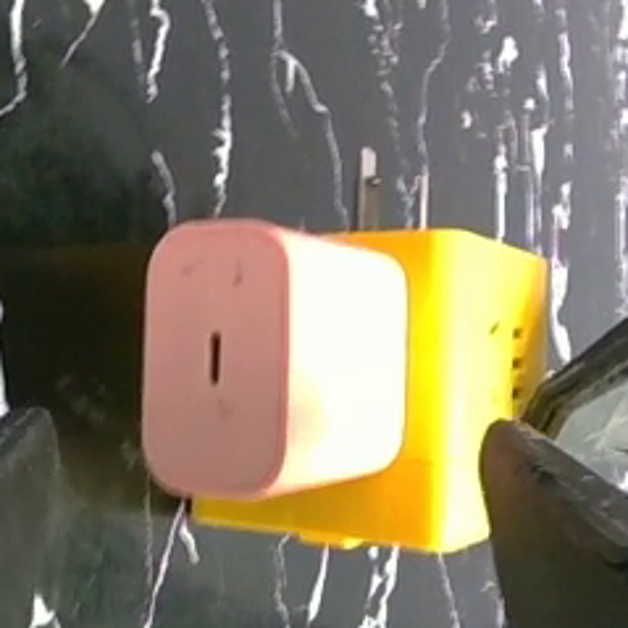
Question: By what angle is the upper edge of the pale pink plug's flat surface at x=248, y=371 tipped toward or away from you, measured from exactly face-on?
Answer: 0°.

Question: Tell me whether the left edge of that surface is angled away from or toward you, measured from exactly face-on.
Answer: Away.

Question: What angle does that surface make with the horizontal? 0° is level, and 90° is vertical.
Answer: 88°.

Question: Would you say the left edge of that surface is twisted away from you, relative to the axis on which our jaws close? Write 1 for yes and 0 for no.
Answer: 1

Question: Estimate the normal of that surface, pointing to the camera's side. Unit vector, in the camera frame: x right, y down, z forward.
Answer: x=-0.46, y=-0.05, z=-0.89

